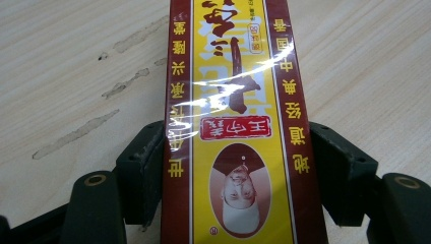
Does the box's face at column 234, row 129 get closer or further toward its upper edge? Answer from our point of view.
Further
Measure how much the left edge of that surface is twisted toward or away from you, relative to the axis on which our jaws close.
0 degrees
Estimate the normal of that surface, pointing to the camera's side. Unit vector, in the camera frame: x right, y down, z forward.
(-0.01, -0.32, -0.95)
